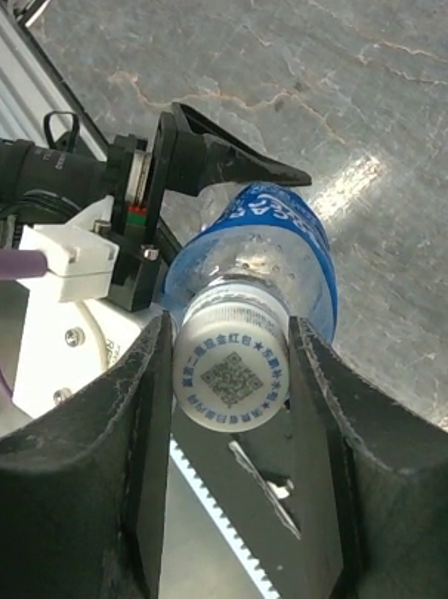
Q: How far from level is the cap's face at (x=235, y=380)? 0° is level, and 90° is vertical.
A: 34 degrees.
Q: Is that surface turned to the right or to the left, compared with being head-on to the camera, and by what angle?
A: 0 degrees.
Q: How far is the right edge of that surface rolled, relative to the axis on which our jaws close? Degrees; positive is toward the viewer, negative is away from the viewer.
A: 0
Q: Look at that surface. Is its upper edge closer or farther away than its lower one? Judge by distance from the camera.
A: Closer.
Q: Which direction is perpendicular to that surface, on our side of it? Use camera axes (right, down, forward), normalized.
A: (-0.01, 0.51, -0.86)
